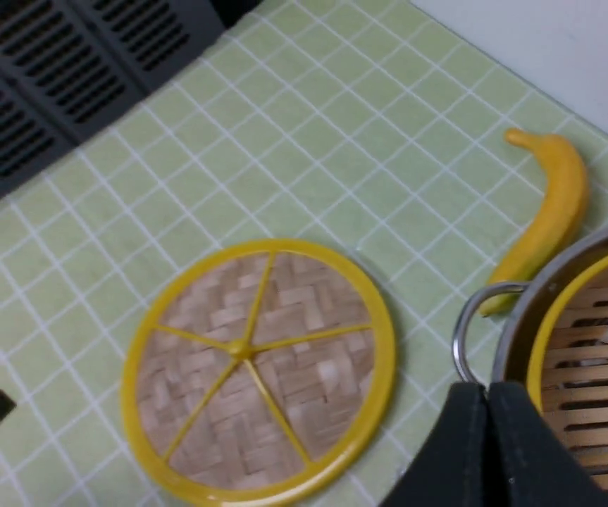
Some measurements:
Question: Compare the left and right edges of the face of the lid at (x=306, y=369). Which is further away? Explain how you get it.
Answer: Normal (right, down, forward): (-0.28, -0.46, -0.84)
Result: Left.

